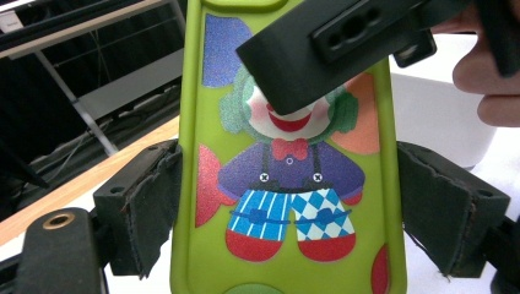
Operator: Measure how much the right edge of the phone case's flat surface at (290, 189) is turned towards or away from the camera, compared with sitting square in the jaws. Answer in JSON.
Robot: {"direction": "none", "degrees": 0}
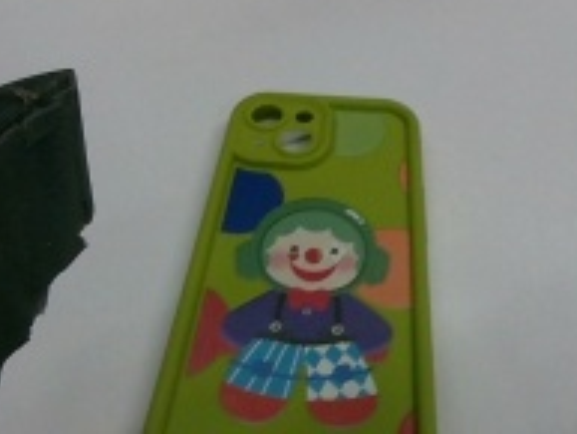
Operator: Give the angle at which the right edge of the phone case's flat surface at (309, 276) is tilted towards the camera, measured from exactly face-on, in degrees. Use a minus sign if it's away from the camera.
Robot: 0
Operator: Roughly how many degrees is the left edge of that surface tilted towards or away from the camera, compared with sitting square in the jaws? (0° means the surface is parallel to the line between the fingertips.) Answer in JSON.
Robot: {"direction": "towards", "degrees": 2}
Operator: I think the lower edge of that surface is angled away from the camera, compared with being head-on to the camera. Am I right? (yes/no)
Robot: no
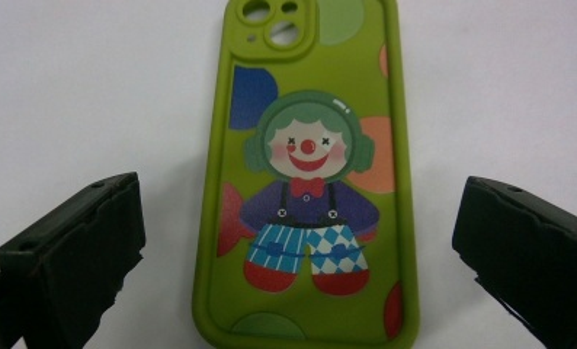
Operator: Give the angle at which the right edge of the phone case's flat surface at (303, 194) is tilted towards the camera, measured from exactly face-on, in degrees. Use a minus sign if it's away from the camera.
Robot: 0
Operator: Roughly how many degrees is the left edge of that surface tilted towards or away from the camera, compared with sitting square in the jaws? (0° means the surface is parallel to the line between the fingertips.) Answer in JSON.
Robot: {"direction": "away", "degrees": 6}
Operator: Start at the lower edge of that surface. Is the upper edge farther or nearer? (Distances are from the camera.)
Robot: farther
